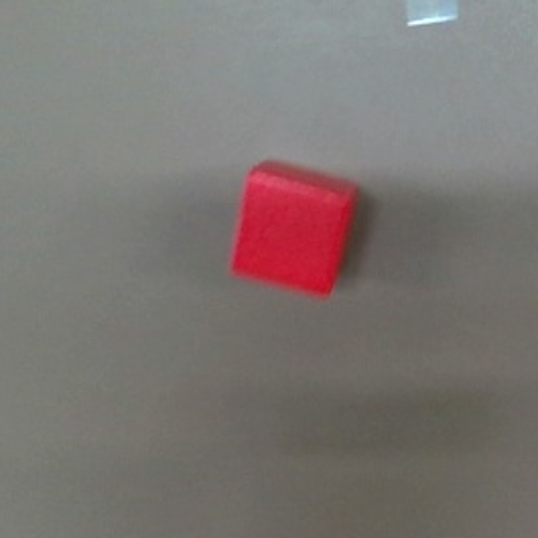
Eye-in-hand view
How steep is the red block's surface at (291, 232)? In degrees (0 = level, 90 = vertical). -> 4 degrees
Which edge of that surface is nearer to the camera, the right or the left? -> the right edge
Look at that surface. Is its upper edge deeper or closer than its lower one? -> closer
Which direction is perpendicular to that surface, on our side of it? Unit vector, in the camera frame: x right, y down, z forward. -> x=-0.17, y=0.31, z=-0.93
